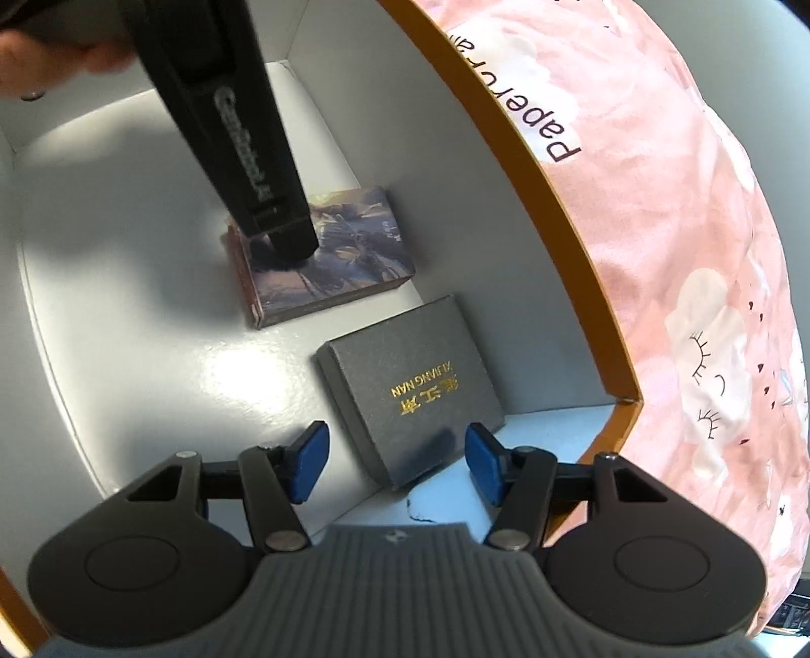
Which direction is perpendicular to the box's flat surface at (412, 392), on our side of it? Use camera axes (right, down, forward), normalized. x=0.41, y=-0.23, z=-0.88
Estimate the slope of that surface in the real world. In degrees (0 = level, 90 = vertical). 2°
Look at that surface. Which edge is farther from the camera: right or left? Right
